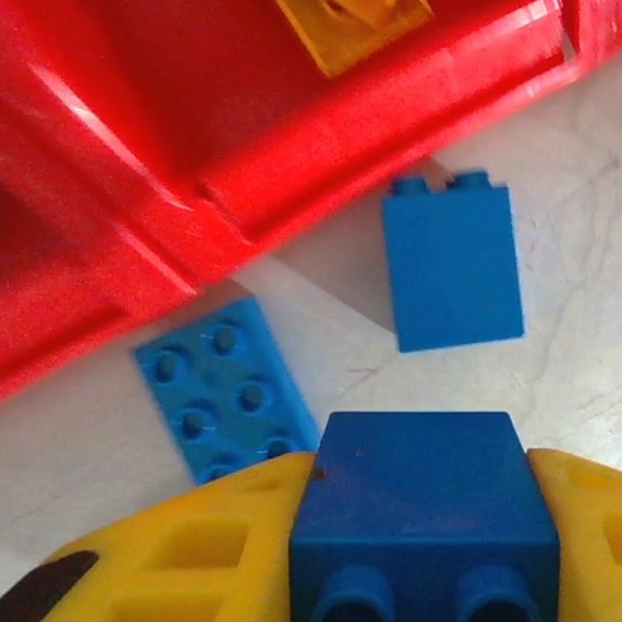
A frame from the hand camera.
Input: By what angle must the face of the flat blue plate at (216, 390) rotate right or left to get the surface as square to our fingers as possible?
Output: Turn it left by 7°.
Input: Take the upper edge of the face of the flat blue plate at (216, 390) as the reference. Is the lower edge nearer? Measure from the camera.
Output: No.
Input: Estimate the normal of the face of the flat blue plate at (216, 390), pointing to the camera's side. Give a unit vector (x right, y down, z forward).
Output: x=-0.07, y=0.08, z=-0.99
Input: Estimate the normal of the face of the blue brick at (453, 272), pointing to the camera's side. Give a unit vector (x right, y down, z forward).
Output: x=-0.09, y=0.07, z=-0.99
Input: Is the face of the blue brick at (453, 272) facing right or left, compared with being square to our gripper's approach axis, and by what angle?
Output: Right by 6°.
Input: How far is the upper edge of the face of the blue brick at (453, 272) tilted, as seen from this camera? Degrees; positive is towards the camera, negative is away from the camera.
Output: 0
